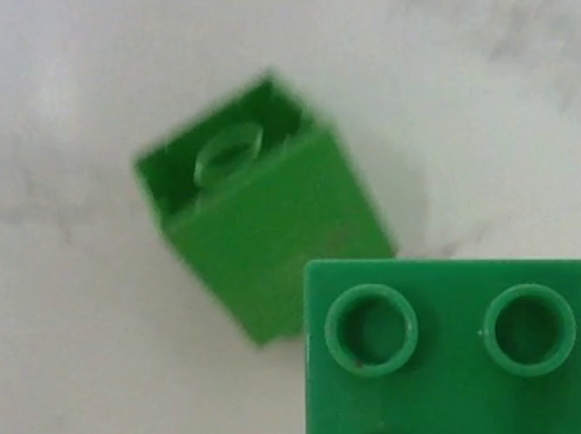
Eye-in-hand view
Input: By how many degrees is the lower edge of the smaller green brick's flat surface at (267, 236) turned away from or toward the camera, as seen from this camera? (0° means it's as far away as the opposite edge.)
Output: away from the camera by 25 degrees
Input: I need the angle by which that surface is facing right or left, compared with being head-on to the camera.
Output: right by 17 degrees
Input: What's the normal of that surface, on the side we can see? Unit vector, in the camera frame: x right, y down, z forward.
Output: [0.29, 0.39, -0.87]
